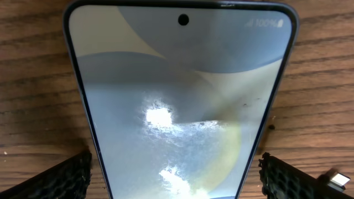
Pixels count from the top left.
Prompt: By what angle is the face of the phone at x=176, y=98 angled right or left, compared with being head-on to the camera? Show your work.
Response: Normal (right, down, forward): x=0.05, y=0.51, z=-0.86
Result: right by 3°

